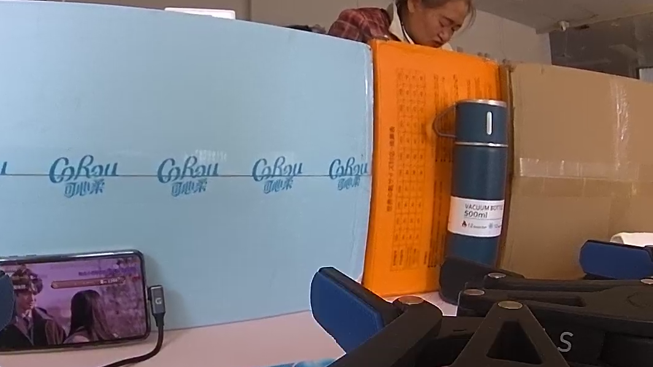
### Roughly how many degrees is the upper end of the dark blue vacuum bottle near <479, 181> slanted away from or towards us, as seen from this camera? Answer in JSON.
{"direction": "towards", "degrees": 3}

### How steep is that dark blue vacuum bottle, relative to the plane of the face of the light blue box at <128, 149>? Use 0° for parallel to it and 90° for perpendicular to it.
1 degree

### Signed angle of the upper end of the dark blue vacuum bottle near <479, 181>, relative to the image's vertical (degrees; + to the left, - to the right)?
-3

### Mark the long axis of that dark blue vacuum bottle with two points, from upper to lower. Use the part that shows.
<480, 99> and <471, 262>

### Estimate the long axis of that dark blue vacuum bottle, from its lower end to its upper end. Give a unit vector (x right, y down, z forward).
x=0.04, y=-1.00, z=-0.07

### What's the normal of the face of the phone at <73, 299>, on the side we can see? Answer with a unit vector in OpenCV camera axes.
x=0.61, y=-0.12, z=-0.78

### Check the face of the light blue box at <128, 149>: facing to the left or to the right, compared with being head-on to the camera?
Right

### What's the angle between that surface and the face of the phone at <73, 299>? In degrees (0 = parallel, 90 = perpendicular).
11 degrees

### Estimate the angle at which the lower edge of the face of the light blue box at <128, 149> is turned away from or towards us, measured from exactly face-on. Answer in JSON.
{"direction": "none", "degrees": 0}

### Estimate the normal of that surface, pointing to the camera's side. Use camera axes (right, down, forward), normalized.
x=0.62, y=0.07, z=-0.78

